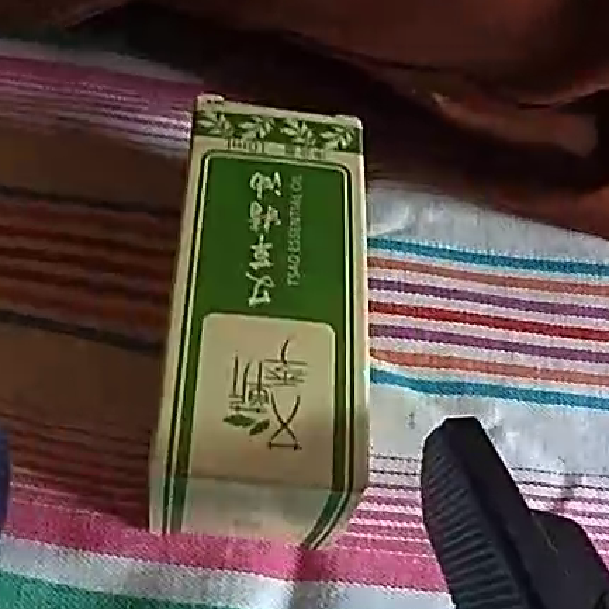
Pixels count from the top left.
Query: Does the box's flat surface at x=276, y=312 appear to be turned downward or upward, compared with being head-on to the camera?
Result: up
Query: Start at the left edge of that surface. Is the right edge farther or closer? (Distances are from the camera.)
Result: farther
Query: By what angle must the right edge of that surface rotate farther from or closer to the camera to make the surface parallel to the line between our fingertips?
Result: turn it 3° closer to the camera
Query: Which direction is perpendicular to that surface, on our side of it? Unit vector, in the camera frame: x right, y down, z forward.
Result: (0.15, -0.52, -0.84)
